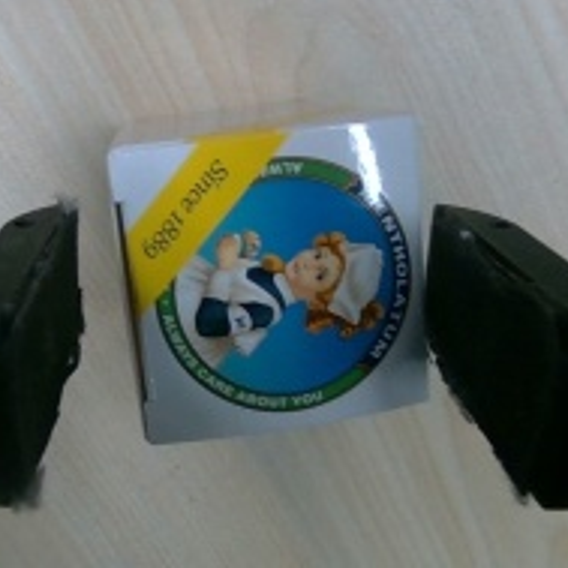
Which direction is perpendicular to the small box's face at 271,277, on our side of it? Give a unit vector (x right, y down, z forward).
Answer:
[0.19, 0.26, -0.95]
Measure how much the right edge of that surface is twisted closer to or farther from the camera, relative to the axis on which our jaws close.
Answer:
3 degrees farther
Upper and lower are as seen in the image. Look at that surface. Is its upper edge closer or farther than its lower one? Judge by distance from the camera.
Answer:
closer
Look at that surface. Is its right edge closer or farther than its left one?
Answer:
farther
